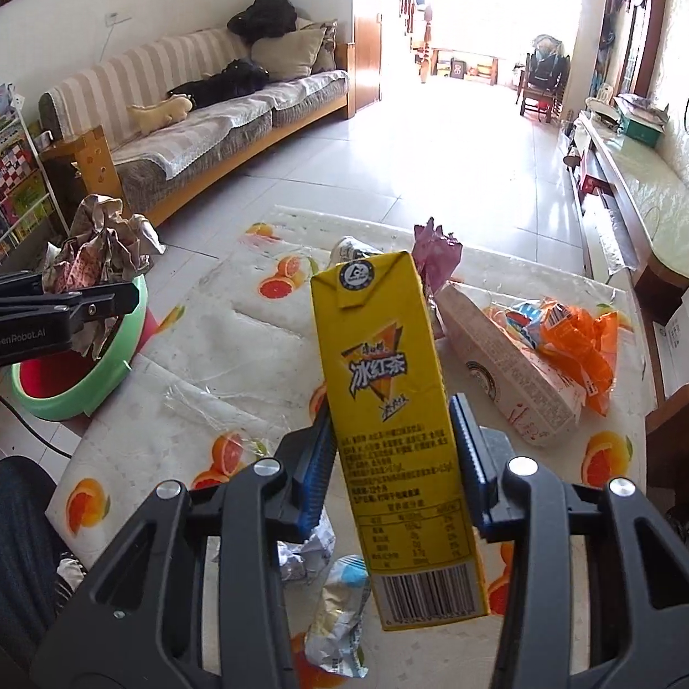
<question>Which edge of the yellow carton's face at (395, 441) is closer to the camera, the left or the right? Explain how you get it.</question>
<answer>Normal (right, down, forward): x=-0.29, y=-0.23, z=-0.93
Result: Right.</answer>
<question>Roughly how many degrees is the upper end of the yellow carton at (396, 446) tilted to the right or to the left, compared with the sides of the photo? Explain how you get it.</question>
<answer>Ends: upper (360, 259); lower (438, 627)
Result: Left by 12 degrees.</answer>
